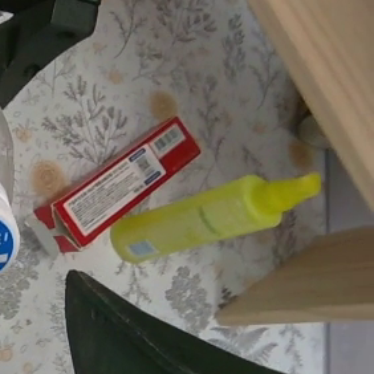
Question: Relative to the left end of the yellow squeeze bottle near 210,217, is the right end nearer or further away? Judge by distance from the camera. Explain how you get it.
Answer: Ends: right 322,182; left 114,248
Axis, left to right (right, down, forward): (0.68, -0.29, -0.67)
Result: nearer

